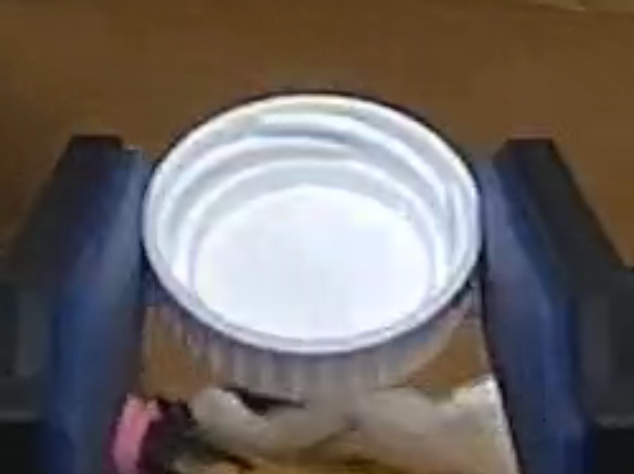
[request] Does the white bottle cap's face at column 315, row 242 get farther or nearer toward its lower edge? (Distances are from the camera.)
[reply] Nearer
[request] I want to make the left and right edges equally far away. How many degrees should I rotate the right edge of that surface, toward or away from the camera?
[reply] Turn it 6 deg toward the camera
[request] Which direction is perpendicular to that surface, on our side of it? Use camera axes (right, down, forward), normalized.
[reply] [0.09, -0.38, -0.92]
